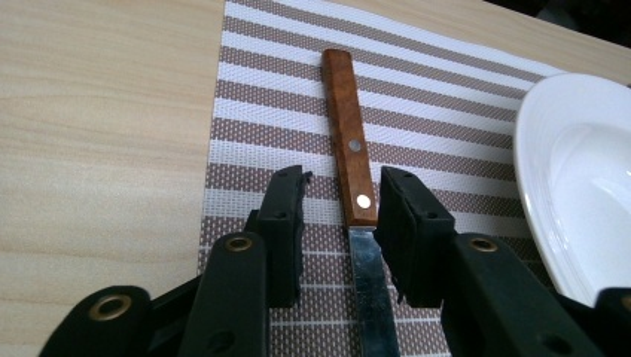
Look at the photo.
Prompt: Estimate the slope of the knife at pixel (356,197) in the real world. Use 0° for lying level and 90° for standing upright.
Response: 3 degrees.

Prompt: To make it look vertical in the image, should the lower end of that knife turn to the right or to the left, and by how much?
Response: Turn it 8 degrees to the left.

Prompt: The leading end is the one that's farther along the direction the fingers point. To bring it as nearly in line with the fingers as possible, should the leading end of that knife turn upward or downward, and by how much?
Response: Turn it 49 degrees downward.

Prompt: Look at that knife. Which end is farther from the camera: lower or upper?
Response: The upper end.

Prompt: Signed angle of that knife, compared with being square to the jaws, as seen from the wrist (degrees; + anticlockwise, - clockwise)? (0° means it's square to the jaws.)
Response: 6

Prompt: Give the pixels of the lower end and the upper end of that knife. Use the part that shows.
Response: (379,356) and (335,48)

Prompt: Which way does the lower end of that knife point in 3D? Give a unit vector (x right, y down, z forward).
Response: [0.08, 0.91, -0.40]

